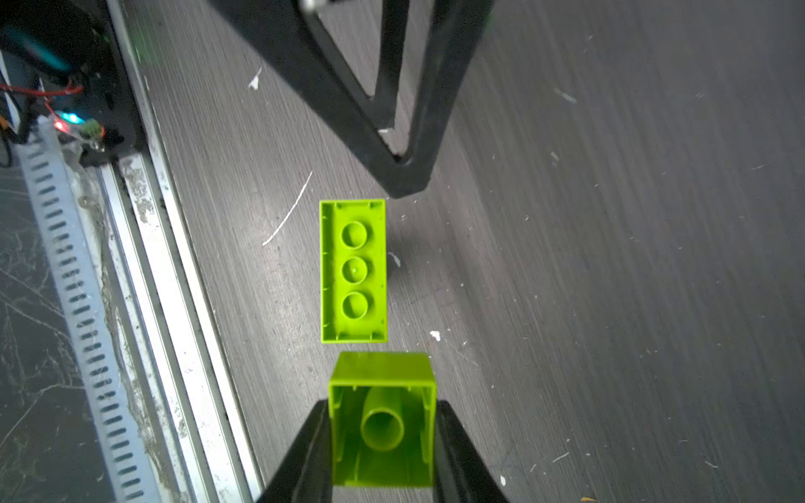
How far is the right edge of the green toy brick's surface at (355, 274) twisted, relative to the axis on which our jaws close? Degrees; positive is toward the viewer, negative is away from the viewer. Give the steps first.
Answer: Normal (right, down, forward): (0.04, -0.04, -1.00)
Line between the fingertips: (1.00, 0.01, 0.05)
Result: 0
